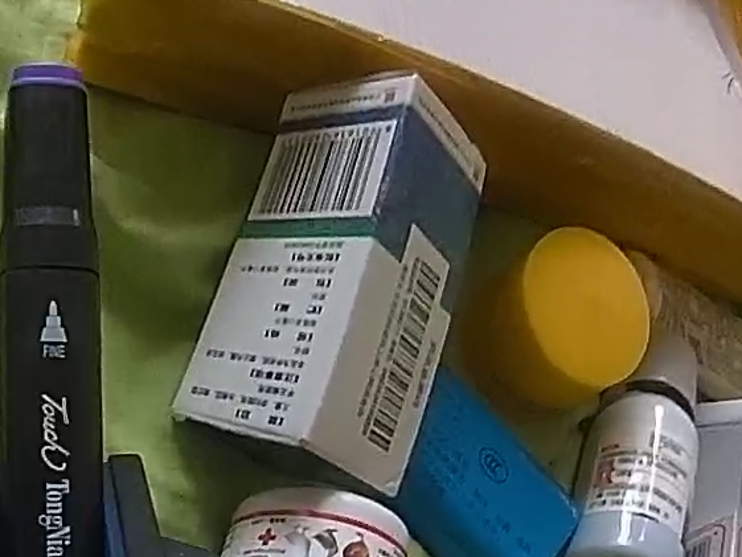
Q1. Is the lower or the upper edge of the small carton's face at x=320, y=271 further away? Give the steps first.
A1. Normal (right, down, forward): (-0.49, -0.46, -0.74)
Result: upper

